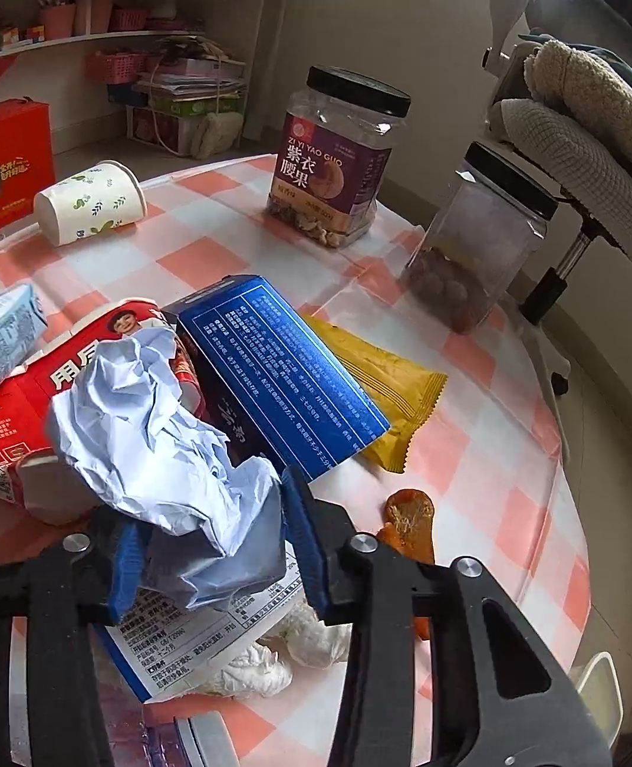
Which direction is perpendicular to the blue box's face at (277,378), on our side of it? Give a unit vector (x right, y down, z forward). x=0.28, y=-0.41, z=-0.87
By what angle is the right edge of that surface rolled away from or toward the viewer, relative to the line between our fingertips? Away from the viewer by 3°.
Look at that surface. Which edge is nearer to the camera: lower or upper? The lower edge.
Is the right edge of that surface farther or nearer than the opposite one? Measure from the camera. Farther.
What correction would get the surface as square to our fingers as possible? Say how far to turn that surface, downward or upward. Turn it downward by 39°.
